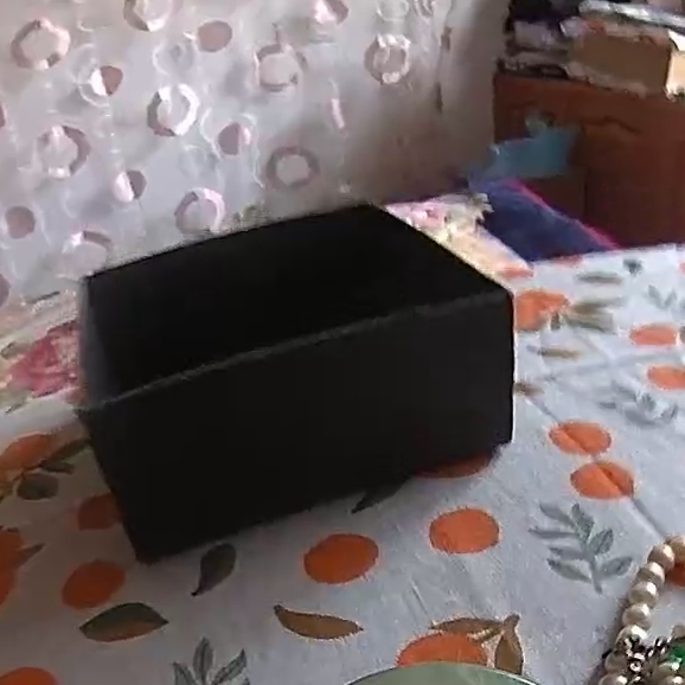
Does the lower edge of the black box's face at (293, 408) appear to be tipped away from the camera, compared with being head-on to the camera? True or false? true
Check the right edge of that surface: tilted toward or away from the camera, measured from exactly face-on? away from the camera
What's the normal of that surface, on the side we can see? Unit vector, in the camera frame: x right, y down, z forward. x=0.30, y=0.40, z=-0.87
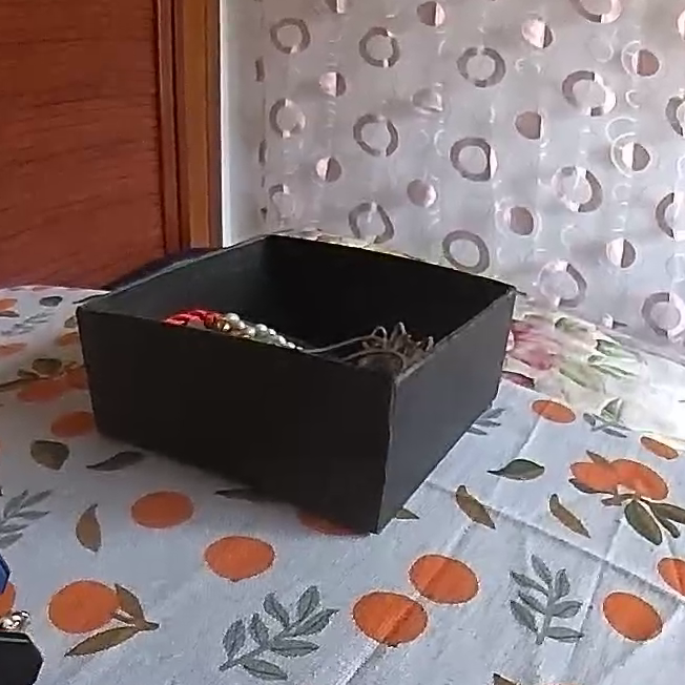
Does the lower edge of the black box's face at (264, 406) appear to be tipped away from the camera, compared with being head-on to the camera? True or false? true
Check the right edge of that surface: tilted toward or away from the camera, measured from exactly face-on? toward the camera
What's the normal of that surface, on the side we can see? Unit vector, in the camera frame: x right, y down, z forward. x=-0.48, y=0.32, z=-0.81
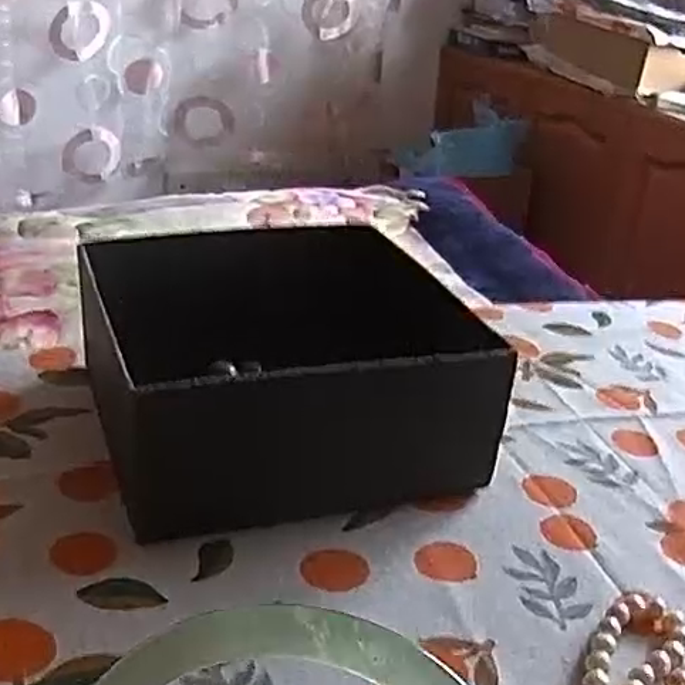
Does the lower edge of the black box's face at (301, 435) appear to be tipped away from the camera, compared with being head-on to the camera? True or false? true
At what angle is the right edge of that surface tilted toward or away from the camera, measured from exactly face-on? 22° away from the camera
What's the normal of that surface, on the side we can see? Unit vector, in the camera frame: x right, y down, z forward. x=0.35, y=0.46, z=-0.82
